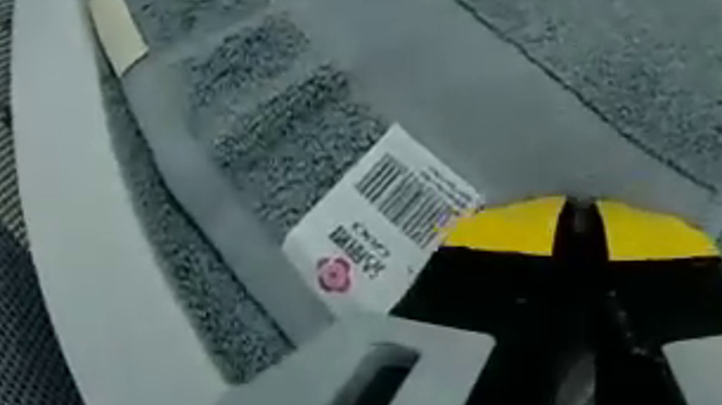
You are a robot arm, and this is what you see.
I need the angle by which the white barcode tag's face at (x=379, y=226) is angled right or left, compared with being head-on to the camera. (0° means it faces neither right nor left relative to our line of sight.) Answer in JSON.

{"direction": "left", "degrees": 11}

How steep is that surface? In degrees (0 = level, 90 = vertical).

2°

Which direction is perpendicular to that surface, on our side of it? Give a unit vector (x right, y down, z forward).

[-0.21, -0.25, -0.94]

